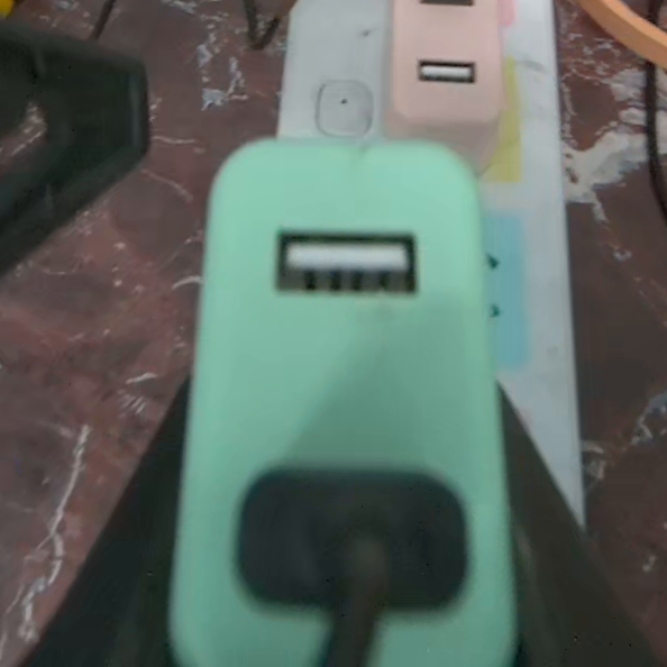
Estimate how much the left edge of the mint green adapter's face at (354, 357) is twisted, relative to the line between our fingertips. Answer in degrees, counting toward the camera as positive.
-4
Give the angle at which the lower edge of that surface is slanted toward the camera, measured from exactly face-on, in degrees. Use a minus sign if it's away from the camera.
1
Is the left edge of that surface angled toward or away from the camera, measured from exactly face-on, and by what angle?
away by 3°
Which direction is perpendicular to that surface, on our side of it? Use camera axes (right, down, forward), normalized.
x=-0.07, y=-0.05, z=-1.00
